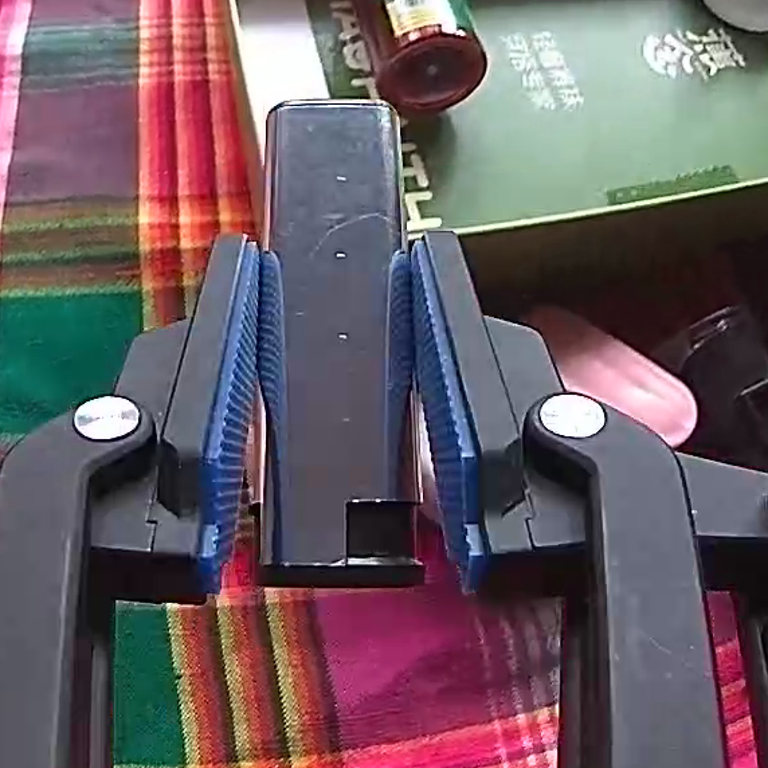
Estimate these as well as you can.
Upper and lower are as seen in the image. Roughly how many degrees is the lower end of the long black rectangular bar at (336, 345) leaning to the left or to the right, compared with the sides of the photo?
0°
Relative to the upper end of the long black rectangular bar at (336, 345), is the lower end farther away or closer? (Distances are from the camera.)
Closer
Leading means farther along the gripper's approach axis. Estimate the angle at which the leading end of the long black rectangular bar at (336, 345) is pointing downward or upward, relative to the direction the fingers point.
38° up
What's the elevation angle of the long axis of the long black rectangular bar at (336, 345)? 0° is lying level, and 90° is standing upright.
7°
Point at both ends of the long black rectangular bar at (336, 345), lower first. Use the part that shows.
(337, 587) and (336, 101)
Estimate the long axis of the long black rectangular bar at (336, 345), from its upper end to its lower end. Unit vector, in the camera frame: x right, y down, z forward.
(0.03, 0.97, -0.22)
